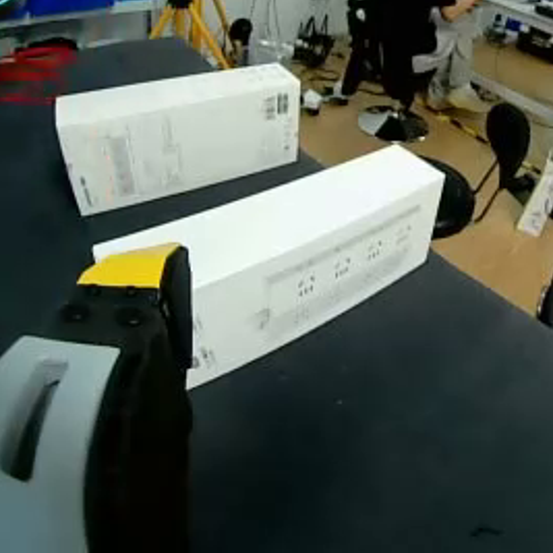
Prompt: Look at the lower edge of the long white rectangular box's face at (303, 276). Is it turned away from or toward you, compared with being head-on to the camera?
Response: Away.

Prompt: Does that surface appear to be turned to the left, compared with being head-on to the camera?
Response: No.

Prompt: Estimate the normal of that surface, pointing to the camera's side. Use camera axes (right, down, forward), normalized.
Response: x=0.52, y=0.63, z=-0.58

